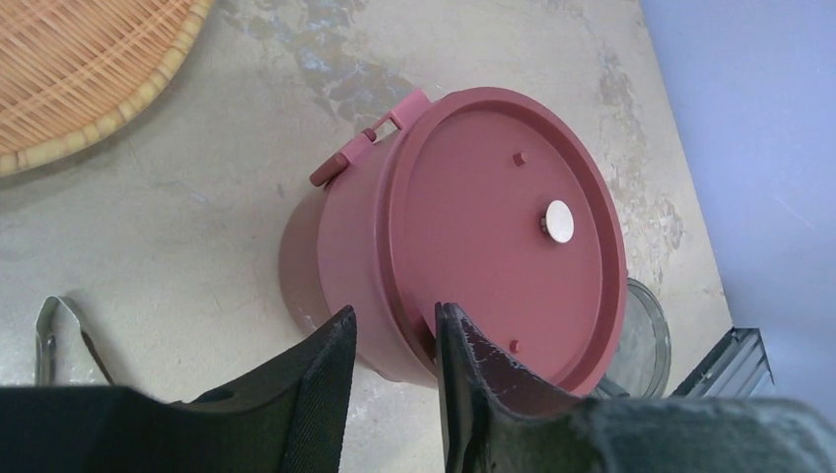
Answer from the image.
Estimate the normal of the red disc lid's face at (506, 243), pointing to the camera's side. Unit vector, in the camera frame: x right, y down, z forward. x=0.55, y=-0.17, z=-0.82
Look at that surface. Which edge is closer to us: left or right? Left.
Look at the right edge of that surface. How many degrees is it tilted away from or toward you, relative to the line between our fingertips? 34° away.
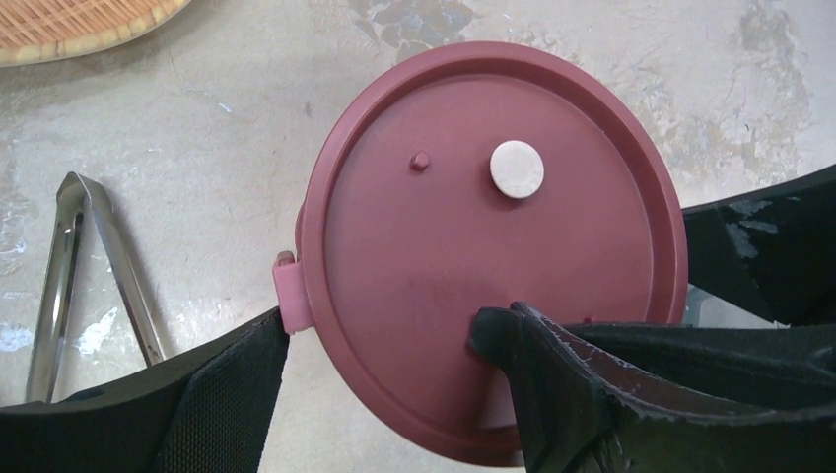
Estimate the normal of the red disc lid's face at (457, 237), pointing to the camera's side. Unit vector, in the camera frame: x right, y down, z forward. x=0.26, y=-0.09, z=-0.96
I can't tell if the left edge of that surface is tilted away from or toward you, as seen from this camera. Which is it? Toward.
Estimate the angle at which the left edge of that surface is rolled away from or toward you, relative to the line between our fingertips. 16° toward.
